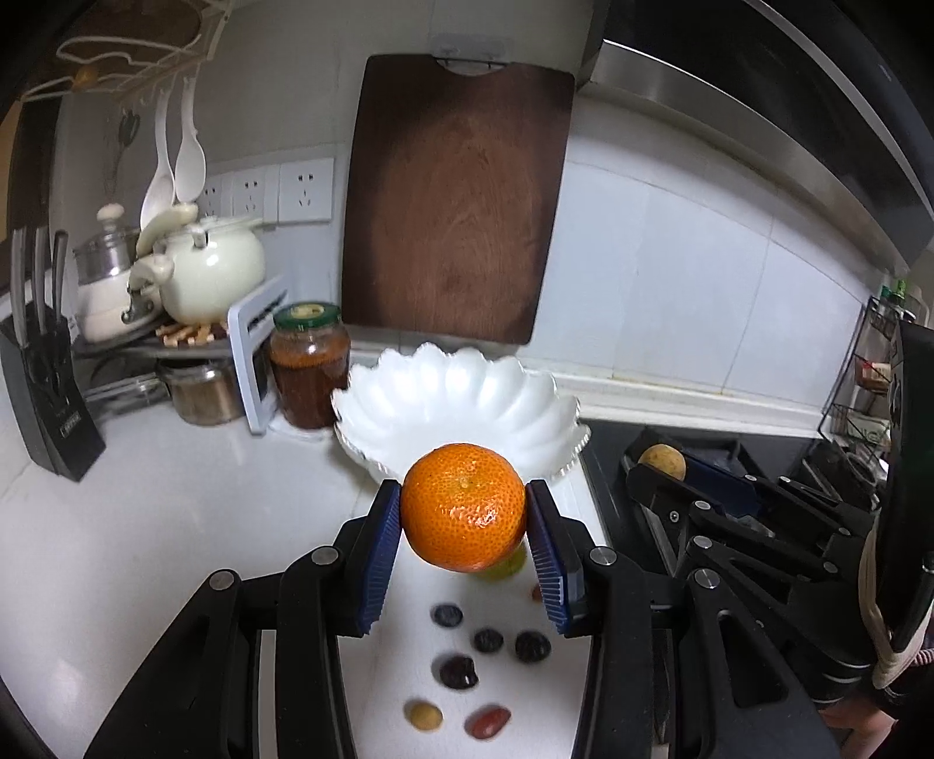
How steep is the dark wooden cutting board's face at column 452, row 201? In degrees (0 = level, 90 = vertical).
89 degrees
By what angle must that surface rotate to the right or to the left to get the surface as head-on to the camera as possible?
Turn it to the right by 4 degrees
